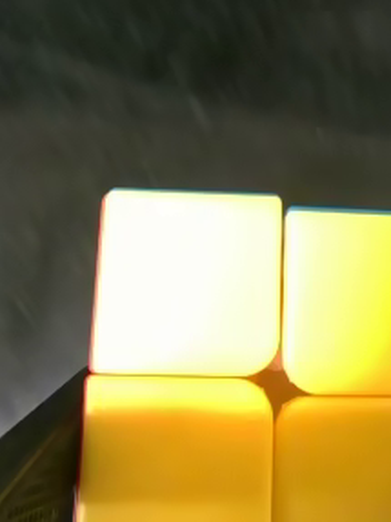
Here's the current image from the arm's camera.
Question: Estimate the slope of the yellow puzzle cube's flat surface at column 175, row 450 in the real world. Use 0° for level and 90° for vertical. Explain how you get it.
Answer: Normal (right, down, forward): x=-0.09, y=-0.07, z=-0.99
Up: x=-0.07, y=-0.16, z=-0.99
Result: 5°.

